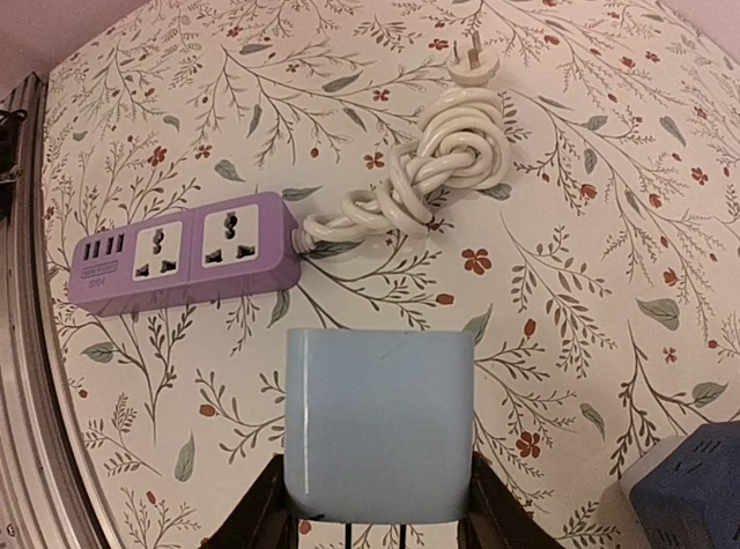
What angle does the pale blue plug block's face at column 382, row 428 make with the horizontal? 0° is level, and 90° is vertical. 10 degrees
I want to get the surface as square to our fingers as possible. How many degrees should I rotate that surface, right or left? turn it right by 2 degrees
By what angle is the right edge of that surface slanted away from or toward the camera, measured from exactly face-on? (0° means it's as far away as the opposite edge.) toward the camera by 1 degree
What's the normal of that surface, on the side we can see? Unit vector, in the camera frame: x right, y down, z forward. [-0.04, -0.21, -0.98]
